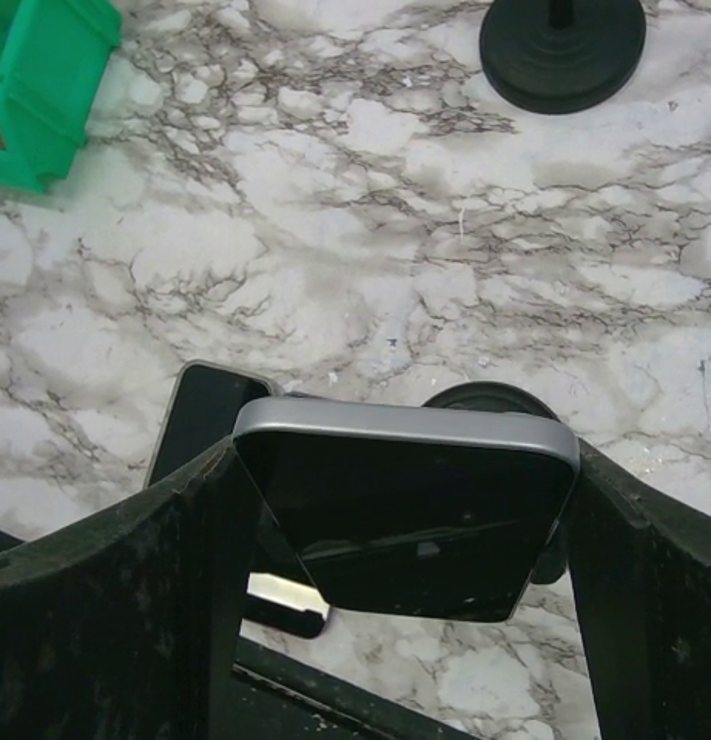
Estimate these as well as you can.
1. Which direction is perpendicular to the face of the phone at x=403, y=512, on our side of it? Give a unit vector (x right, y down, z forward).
x=-0.14, y=0.80, z=-0.59
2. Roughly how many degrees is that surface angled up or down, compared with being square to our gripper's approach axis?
4 deg down
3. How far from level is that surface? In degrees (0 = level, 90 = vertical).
64 deg
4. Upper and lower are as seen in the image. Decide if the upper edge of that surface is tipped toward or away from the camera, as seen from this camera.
toward
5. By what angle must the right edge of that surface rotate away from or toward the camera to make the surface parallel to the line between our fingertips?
turn it 4 deg away from the camera
